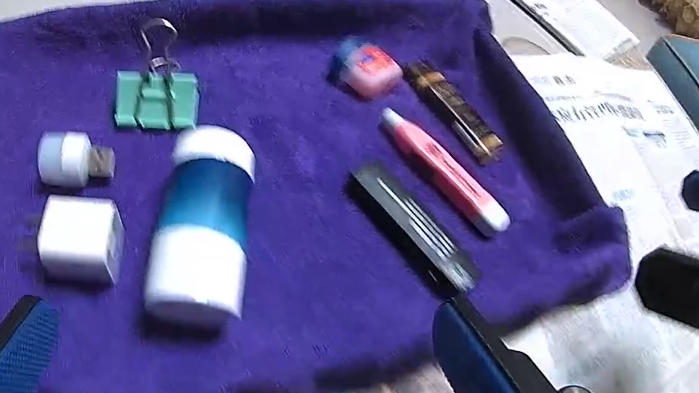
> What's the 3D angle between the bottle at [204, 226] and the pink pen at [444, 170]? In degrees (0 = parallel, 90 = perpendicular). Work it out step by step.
Ends: upper [216, 126]; lower [192, 326]
Axis, lower to upper (right, down, forward): (-0.06, -0.85, 0.53)
Other ends: lower [502, 232]; upper [382, 111]
Other axis, upper to lower: (0.66, 0.71, -0.24)
Result: 40°
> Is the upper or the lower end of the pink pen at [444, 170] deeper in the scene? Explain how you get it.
Ends: upper [382, 111]; lower [502, 232]
Axis, lower to upper (right, down, forward): (-0.66, -0.71, 0.24)
Result: upper
